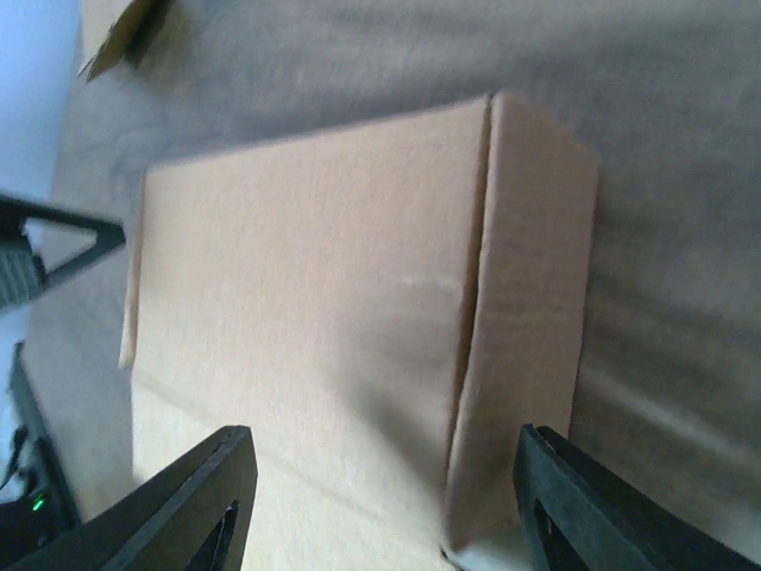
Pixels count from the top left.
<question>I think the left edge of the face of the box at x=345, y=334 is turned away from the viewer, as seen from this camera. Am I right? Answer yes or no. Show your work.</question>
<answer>Normal (right, down, forward): (-0.68, -0.03, -0.73)
Result: yes</answer>
